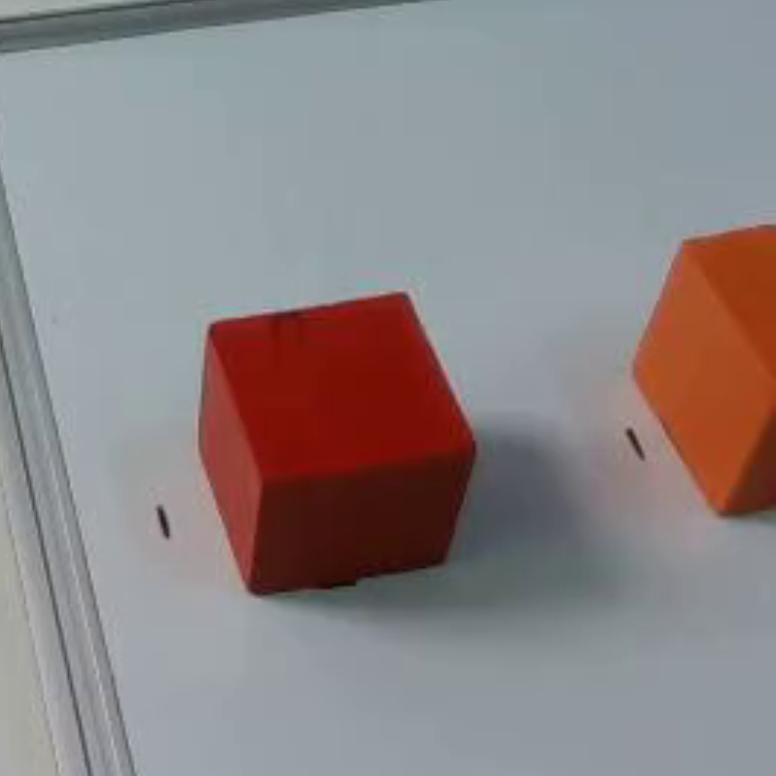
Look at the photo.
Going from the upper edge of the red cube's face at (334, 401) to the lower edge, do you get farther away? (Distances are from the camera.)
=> No.
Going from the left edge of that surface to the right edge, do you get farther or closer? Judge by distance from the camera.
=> Farther.
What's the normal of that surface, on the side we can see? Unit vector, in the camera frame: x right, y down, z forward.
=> (0.14, -0.64, -0.75)
